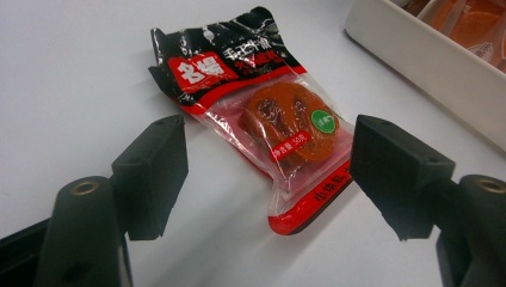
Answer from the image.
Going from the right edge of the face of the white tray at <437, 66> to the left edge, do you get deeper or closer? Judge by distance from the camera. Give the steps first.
Normal (right, down, forward): x=-0.72, y=0.57, z=-0.39
Result: Deeper
